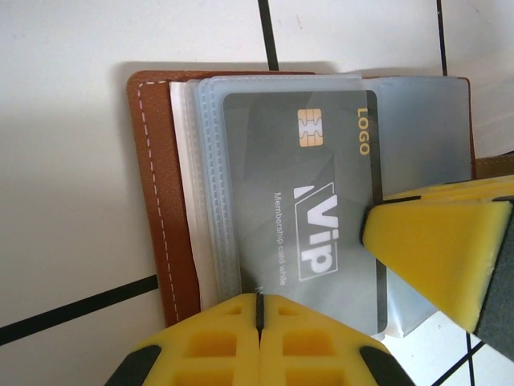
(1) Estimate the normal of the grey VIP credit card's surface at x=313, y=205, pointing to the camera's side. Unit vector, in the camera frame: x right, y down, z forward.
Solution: (0.47, 0.07, -0.88)
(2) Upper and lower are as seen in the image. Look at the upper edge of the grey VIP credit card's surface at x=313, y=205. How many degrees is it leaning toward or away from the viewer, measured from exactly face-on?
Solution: Toward by 7°.
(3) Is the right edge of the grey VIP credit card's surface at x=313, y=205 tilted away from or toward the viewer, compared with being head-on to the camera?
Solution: Away.
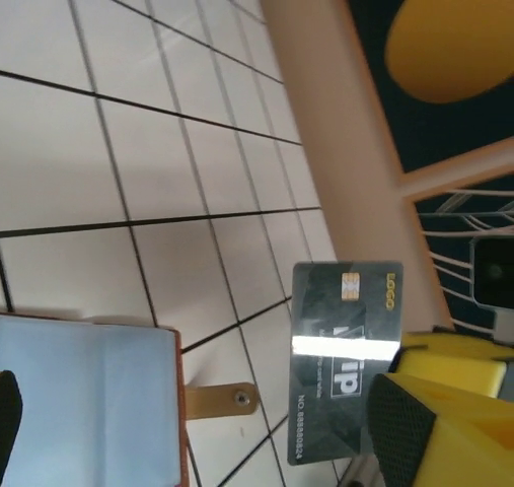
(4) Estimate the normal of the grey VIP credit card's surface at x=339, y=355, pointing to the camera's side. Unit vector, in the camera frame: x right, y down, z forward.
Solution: (0.31, 0.05, -0.95)
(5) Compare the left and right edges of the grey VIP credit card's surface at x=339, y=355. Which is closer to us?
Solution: Left.
